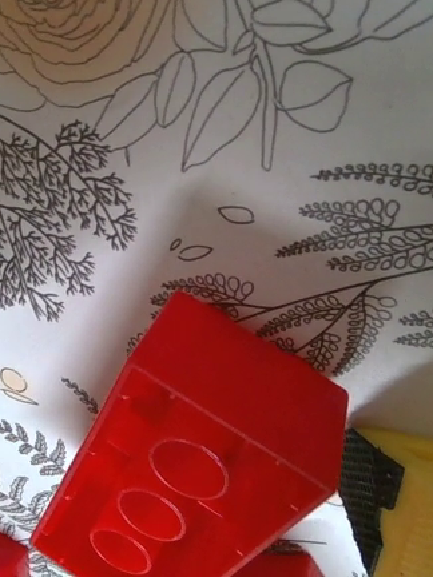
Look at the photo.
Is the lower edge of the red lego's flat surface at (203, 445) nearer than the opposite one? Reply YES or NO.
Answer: NO
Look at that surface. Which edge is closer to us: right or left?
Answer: Right.
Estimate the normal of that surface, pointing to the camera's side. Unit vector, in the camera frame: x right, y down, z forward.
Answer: (-0.29, 0.49, -0.82)
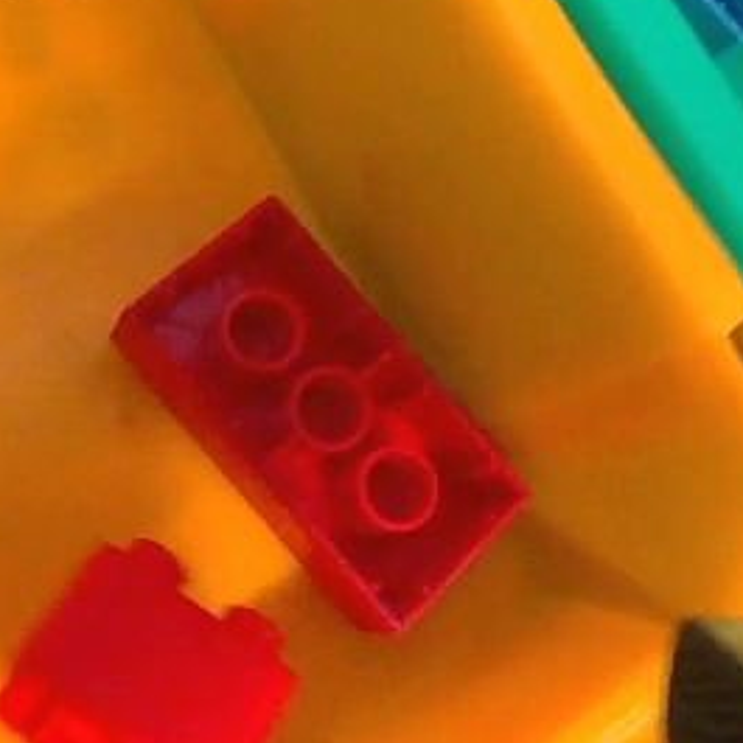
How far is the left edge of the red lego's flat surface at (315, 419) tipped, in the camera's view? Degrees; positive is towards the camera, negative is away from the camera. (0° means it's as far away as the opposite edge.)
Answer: 16
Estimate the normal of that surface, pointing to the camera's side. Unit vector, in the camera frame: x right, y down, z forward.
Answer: (0.31, -0.19, -0.93)
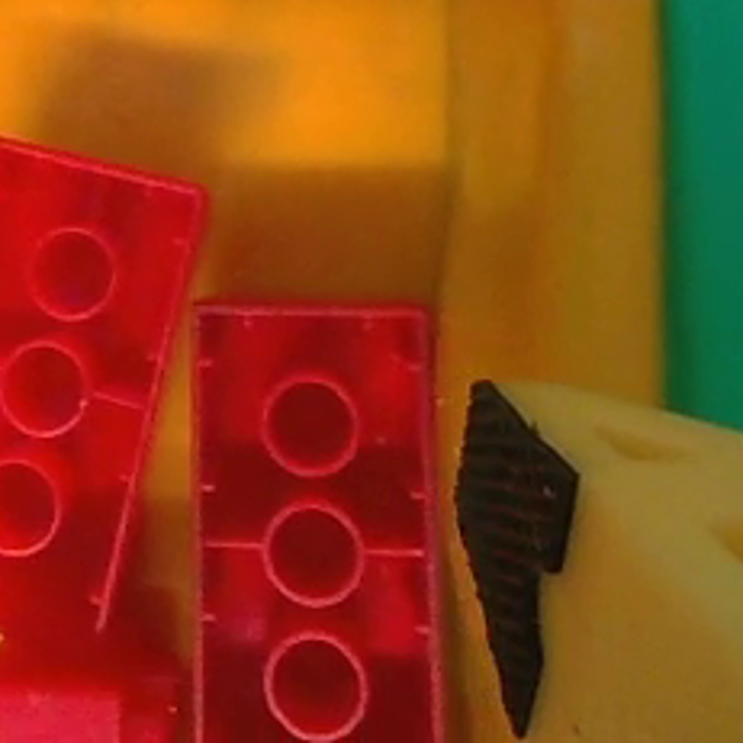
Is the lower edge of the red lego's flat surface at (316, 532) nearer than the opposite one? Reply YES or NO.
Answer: NO
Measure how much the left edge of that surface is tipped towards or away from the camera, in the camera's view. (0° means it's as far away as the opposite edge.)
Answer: 0°.
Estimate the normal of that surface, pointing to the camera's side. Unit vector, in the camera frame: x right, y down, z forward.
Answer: (0.04, 0.07, -1.00)
